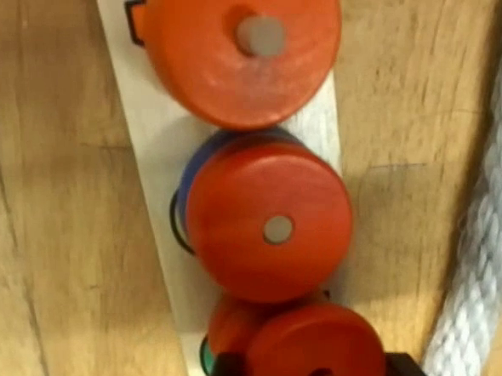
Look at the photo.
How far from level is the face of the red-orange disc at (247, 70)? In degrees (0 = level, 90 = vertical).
2°
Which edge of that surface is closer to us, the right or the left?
the left edge
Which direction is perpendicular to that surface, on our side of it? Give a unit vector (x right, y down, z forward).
x=0.21, y=0.30, z=-0.93
